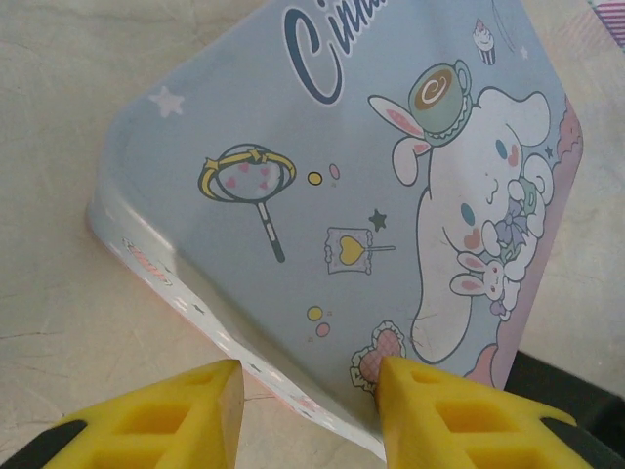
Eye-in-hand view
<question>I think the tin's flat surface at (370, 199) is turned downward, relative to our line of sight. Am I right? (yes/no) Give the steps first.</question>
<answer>Normal (right, down, forward): [0.55, -0.09, -0.83]
Result: No.</answer>
